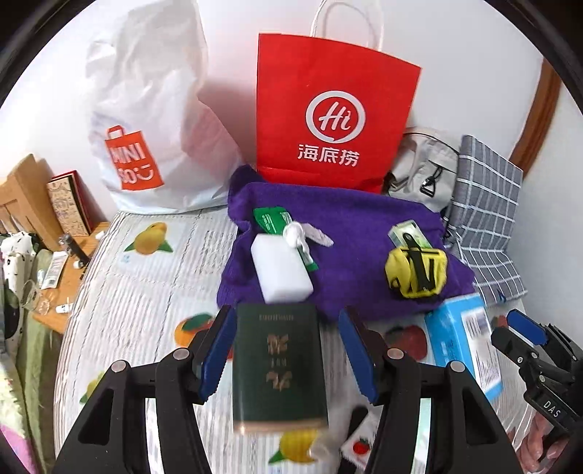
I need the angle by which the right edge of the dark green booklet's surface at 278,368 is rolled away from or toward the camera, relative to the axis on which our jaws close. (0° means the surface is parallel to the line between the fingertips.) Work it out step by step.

Normal (right, down, forward): [0.10, -0.64, -0.77]
Line between the fingertips: [1.00, 0.01, 0.03]
Result: Away by 4 deg.

